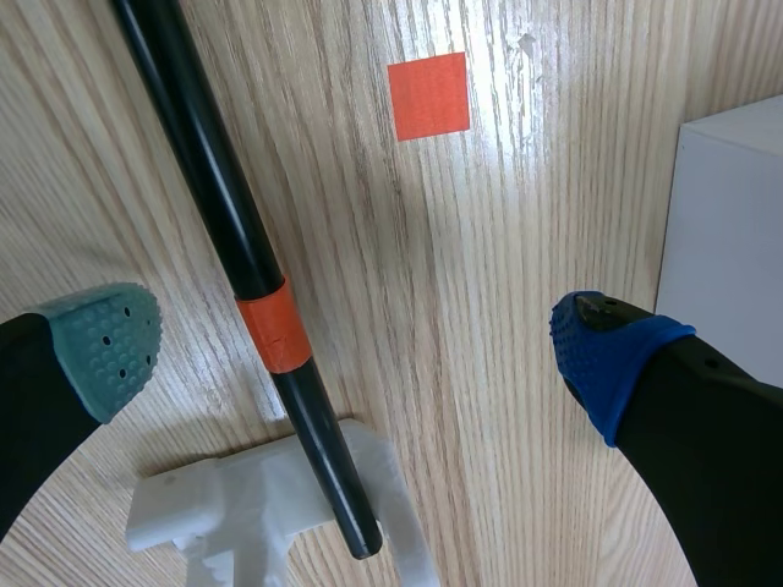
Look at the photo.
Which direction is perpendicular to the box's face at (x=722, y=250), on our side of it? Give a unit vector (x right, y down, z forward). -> [-0.96, 0.26, -0.01]
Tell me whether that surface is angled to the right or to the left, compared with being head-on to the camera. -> to the left
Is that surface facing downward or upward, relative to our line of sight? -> downward
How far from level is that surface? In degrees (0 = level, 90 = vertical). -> 85 degrees
